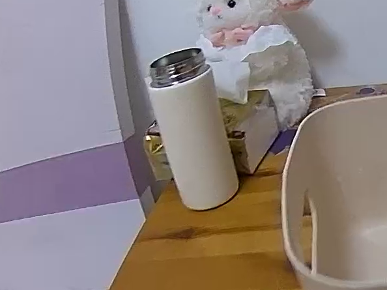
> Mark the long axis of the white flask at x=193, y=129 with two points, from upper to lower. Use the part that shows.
x=176, y=51 and x=213, y=207
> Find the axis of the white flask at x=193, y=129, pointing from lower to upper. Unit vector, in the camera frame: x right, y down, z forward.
[-0.26, -0.88, -0.39]
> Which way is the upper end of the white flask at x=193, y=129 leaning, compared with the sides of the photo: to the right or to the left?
left
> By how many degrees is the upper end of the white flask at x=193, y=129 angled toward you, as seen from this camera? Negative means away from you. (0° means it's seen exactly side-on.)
22
